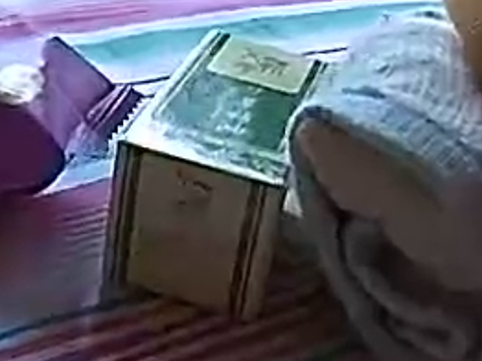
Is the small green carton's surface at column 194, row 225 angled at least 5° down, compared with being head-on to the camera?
yep
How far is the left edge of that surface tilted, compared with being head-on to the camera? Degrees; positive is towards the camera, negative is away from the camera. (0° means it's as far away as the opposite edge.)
-7
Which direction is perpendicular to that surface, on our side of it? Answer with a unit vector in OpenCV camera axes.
x=-0.07, y=0.34, z=-0.94
